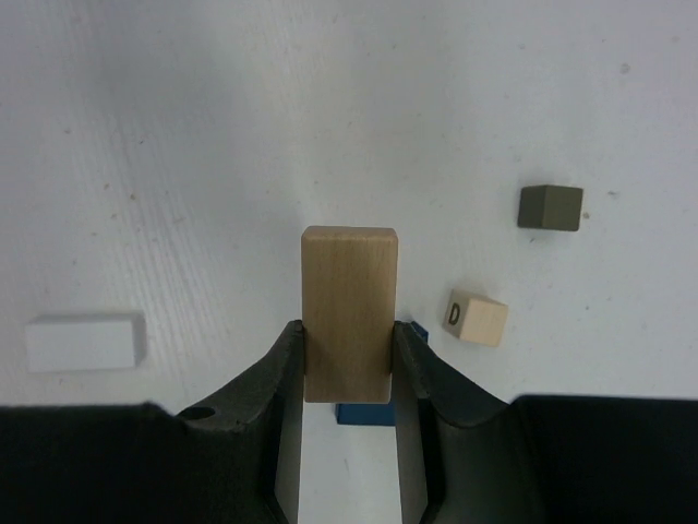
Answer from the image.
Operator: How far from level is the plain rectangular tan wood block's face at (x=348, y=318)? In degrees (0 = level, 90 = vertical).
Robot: 9°
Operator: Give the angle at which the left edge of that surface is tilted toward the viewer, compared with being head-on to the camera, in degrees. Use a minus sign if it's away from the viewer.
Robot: 0
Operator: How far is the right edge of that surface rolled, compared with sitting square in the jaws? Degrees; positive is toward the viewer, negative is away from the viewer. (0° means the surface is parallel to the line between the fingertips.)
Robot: -2
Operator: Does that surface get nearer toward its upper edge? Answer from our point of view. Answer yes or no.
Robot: Yes
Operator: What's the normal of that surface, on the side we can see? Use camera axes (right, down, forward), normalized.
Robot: [0.01, 0.22, -0.98]
